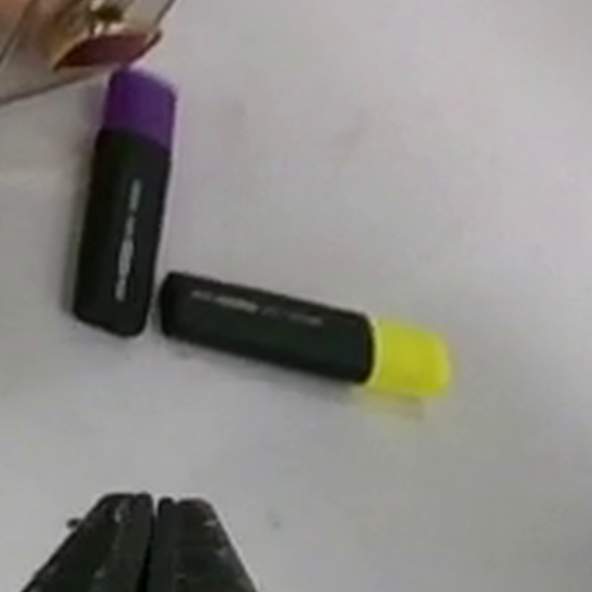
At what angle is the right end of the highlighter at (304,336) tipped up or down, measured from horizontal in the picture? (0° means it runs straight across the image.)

down by 14 degrees

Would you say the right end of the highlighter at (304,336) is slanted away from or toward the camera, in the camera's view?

away

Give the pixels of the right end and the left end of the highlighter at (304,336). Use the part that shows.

(451,373) and (158,300)

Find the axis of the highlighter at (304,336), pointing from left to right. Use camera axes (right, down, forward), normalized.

x=0.88, y=0.23, z=0.42

